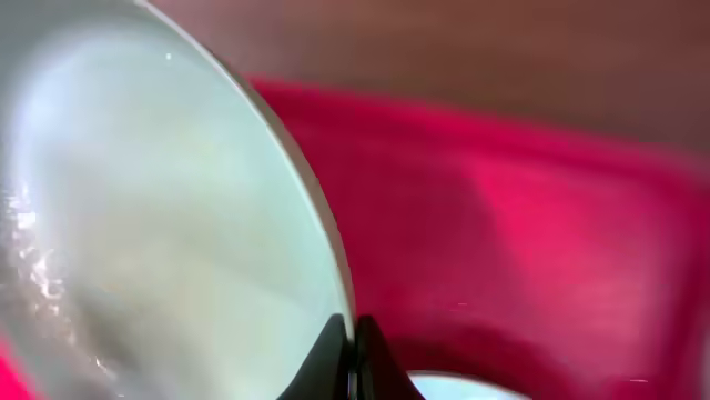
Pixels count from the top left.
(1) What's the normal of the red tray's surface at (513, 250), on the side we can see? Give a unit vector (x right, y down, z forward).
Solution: x=-0.09, y=0.08, z=-0.99
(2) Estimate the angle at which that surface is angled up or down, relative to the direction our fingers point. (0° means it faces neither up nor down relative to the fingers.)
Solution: Up by 20°.
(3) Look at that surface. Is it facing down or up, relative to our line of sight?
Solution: Down.
